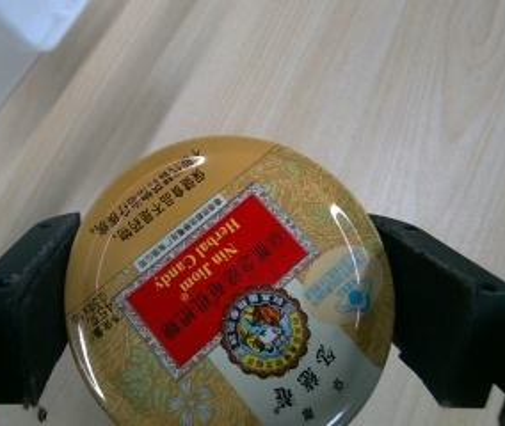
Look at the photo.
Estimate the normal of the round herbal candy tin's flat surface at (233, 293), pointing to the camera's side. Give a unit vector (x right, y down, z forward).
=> [0.15, -0.19, -0.97]
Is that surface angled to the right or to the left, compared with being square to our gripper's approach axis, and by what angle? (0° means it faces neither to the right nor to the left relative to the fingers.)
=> 1 degree to the left.
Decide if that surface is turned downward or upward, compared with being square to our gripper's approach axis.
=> Upward.
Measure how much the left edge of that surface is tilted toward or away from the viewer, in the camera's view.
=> 6 degrees toward the viewer.
